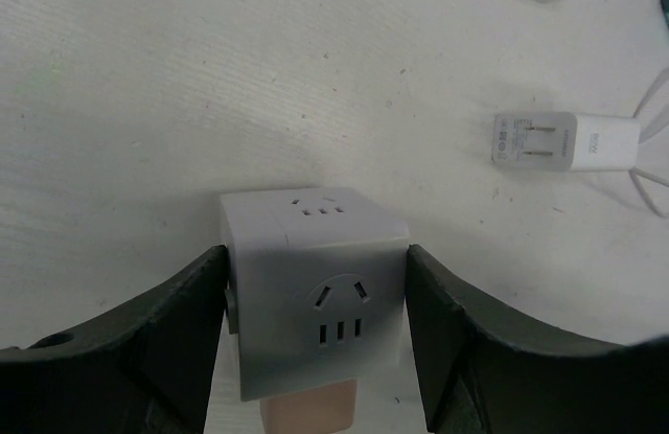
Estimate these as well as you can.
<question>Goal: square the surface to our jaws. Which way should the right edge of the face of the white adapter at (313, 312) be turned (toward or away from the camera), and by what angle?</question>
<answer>Turn it 18° toward the camera.</answer>
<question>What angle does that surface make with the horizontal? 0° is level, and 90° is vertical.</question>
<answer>7°.</answer>
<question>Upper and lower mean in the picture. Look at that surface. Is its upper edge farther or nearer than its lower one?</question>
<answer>Nearer.</answer>
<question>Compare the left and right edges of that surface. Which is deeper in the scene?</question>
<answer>Right.</answer>
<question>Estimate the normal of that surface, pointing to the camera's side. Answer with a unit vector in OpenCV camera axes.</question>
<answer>x=0.31, y=0.27, z=-0.91</answer>
